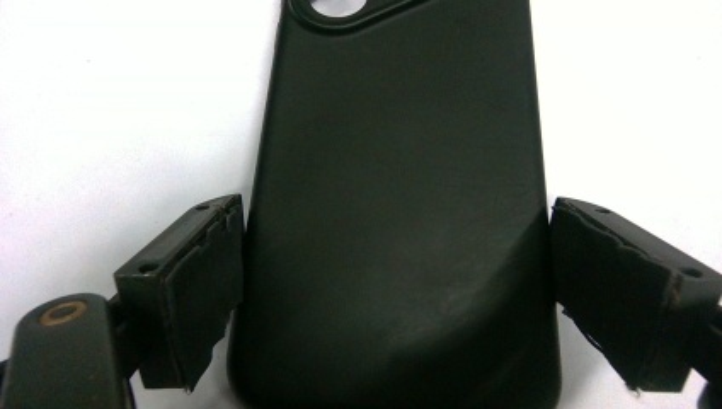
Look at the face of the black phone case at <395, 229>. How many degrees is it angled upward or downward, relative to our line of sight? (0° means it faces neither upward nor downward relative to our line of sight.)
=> upward by 12 degrees
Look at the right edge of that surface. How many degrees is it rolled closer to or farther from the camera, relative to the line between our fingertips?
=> closer to the camera by 1 degree
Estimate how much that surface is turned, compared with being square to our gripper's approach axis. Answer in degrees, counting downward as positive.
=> -34
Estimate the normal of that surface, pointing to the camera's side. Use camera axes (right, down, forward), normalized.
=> [-0.02, -0.28, -0.96]
